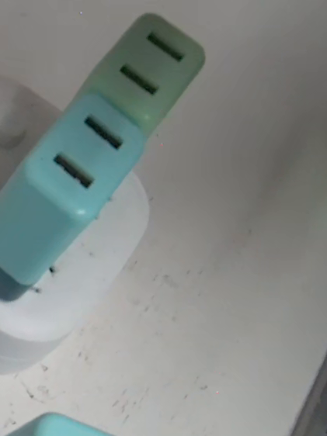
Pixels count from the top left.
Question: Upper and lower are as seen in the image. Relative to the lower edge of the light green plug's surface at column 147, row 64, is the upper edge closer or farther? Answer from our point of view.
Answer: farther

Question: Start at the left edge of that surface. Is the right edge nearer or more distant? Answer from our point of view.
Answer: more distant

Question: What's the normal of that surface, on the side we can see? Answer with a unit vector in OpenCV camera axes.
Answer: x=0.56, y=-0.54, z=-0.63

